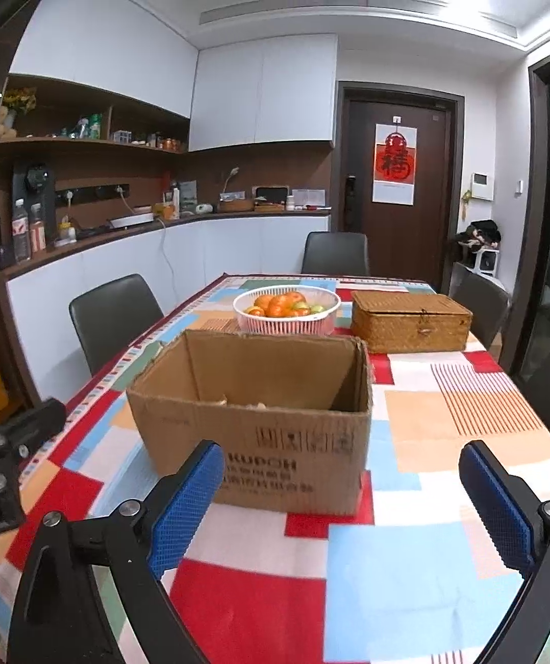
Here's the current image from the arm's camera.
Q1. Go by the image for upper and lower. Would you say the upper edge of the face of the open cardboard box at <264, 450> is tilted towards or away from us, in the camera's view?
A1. Towards us

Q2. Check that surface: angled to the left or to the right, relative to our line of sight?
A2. To the left

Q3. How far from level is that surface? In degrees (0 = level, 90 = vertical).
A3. 89°

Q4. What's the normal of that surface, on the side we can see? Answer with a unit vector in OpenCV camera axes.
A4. x=-0.21, y=0.41, z=-0.89

